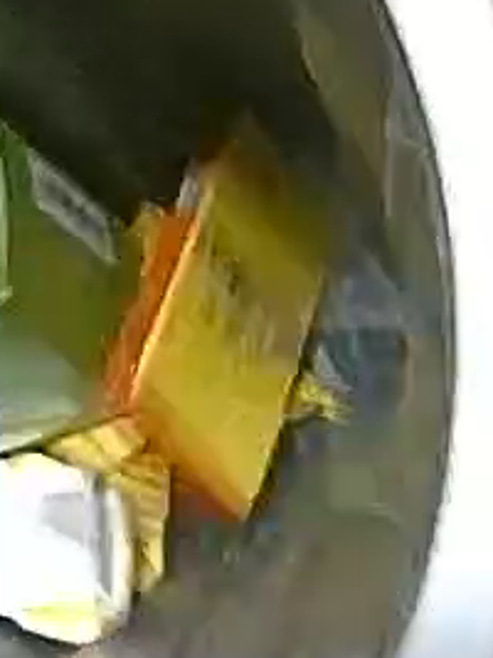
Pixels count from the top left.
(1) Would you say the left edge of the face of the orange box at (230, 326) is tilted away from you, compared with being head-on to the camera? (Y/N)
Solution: N
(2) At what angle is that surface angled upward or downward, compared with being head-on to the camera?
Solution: 7 deg up
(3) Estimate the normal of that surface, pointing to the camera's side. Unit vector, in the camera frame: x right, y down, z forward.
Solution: x=0.58, y=-0.10, z=-0.81
